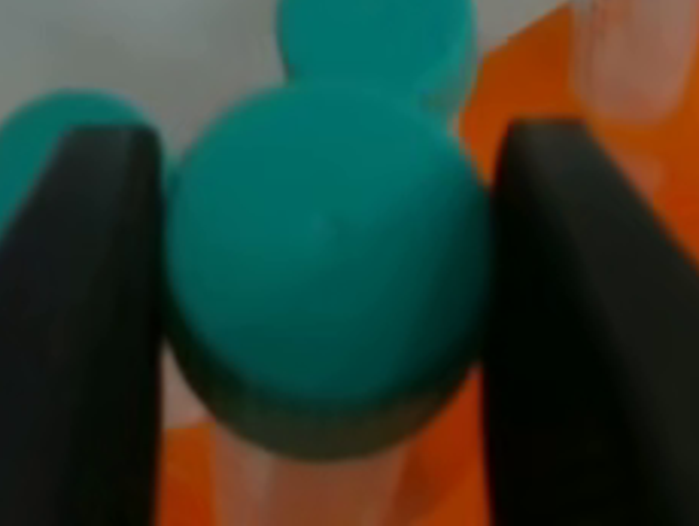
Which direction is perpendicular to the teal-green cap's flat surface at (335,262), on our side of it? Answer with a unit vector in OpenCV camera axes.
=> x=0.02, y=-0.39, z=-0.92
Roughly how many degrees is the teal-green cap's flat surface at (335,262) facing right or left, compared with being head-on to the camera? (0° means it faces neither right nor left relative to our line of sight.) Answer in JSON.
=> {"direction": "right", "degrees": 1}
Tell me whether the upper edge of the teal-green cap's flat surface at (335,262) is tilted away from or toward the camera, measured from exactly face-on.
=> Away.
